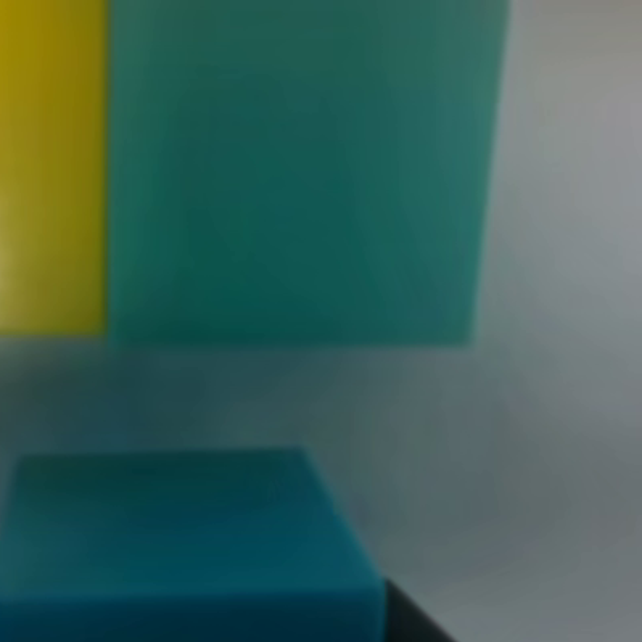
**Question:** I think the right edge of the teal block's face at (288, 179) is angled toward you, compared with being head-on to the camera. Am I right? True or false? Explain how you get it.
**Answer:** Normal (right, down, forward): x=0.25, y=0.16, z=-0.96
Result: False

